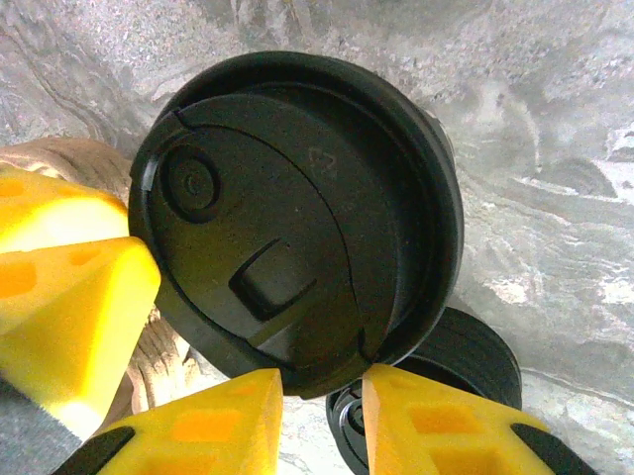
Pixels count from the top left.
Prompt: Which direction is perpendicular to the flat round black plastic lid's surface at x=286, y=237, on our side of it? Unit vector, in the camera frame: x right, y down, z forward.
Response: x=-0.43, y=0.31, z=-0.85

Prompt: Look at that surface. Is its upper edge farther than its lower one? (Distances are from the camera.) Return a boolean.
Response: False

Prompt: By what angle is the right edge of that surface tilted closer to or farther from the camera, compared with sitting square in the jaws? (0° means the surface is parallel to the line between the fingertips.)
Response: Closer to the camera by 25°

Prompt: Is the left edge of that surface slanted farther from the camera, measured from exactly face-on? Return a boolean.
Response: True

